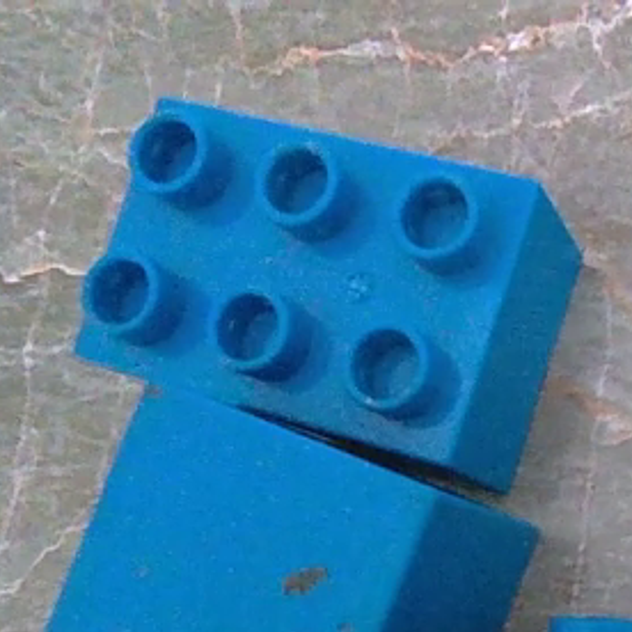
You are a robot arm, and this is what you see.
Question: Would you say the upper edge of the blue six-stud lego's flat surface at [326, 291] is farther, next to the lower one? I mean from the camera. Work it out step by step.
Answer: Normal (right, down, forward): (-0.47, -0.29, -0.83)
Result: Yes

